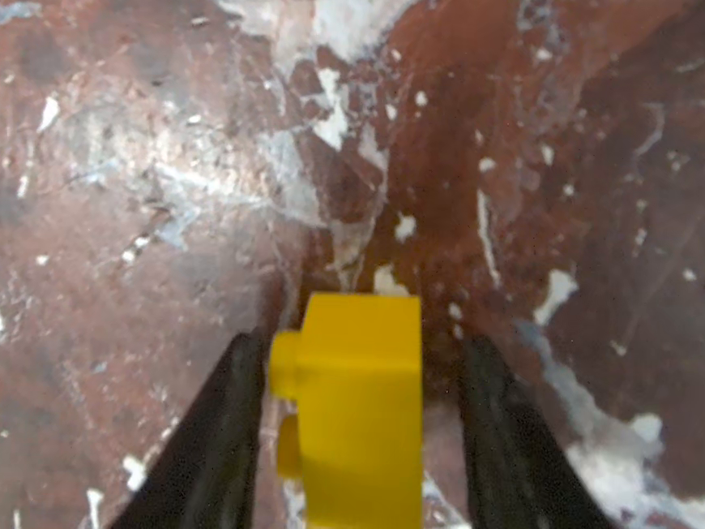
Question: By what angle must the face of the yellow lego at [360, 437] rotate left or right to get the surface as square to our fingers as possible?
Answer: turn it 2° right

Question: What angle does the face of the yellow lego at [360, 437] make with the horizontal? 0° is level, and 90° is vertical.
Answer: 5°

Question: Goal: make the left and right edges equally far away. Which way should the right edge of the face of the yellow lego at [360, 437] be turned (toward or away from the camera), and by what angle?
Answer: turn it 1° away from the camera

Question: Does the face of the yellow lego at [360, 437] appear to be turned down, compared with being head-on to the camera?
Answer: yes

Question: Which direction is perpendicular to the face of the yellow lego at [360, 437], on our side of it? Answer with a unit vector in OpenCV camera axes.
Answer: [-0.02, 0.54, -0.84]

